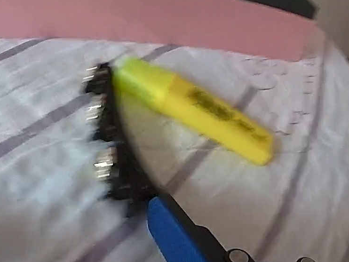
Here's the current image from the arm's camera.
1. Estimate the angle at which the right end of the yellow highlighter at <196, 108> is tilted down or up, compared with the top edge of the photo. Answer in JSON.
{"direction": "down", "degrees": 30}
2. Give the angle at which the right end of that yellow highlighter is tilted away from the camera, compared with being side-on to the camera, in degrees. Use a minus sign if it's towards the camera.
6
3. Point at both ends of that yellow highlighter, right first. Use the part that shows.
<272, 155> and <115, 66>
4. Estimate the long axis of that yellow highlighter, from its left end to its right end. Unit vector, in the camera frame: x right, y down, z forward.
[0.88, 0.48, 0.06]
